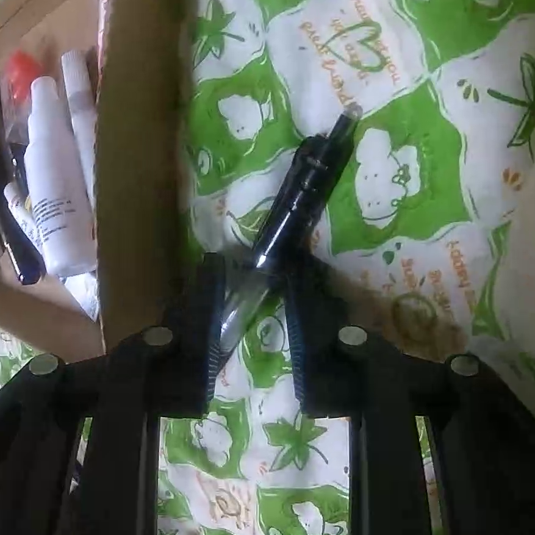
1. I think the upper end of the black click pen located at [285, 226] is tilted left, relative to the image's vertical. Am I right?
No.
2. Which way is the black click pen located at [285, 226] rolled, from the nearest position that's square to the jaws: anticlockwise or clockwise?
Clockwise.
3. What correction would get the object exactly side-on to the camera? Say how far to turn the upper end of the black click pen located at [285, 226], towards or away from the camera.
Turn it away from the camera by 21°.
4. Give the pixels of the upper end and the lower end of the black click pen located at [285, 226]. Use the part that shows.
[348, 101] and [216, 349]
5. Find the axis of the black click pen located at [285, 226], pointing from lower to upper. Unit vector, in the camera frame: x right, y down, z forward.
[0.43, -0.80, -0.42]
